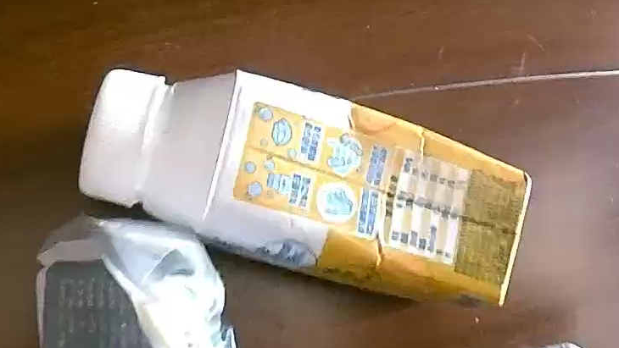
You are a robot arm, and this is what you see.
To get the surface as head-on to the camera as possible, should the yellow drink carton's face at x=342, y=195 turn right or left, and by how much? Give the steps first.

Normal (right, down, forward): (0.30, -0.16, -0.94)
Result: turn it left by 21°

